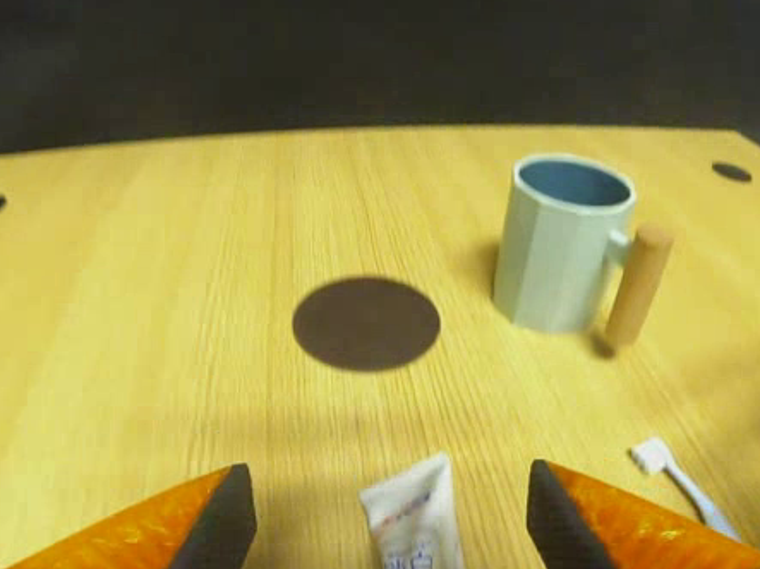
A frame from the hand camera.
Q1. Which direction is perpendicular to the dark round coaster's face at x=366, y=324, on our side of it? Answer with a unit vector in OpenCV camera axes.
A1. x=0.04, y=-0.75, z=-0.65

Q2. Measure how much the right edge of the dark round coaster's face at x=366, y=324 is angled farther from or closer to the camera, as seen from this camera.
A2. 2° farther from the camera

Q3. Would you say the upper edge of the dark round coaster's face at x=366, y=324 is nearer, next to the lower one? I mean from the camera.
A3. nope

